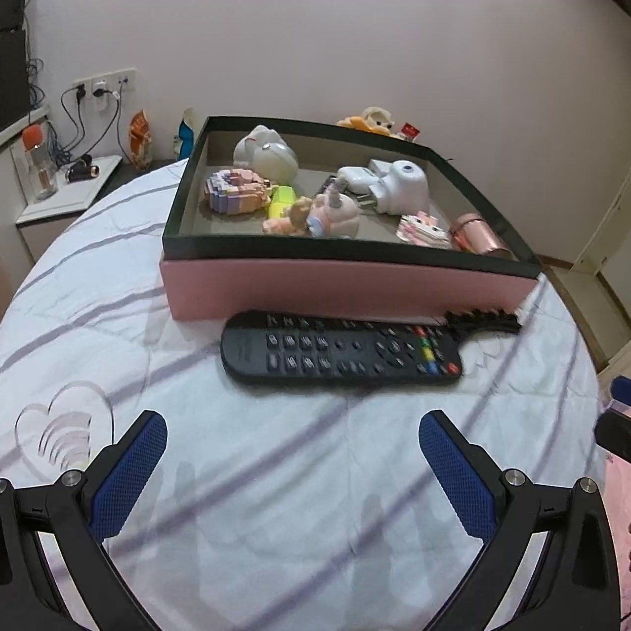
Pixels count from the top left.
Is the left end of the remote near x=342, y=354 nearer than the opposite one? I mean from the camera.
Yes

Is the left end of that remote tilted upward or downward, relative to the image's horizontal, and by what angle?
Up by 2°

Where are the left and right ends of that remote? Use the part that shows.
x=219, y=347 and x=464, y=357

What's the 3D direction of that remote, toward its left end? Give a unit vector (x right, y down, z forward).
(-0.97, -0.07, -0.25)

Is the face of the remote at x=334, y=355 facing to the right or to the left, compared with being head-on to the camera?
Right

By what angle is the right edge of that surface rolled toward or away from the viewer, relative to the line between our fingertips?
Away by 9°

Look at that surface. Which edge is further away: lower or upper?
Upper

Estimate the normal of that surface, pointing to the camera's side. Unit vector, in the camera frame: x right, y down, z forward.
(0.24, -0.61, -0.76)

